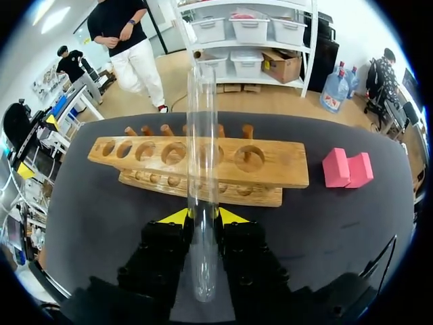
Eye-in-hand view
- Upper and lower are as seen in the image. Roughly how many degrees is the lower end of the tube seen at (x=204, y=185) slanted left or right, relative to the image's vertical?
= 1° right.
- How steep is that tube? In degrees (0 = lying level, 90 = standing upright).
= 21°.
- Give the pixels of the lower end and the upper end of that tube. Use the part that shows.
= (x=208, y=302) and (x=202, y=66)
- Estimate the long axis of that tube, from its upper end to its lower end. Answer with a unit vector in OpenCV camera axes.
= x=0.03, y=0.99, z=-0.11
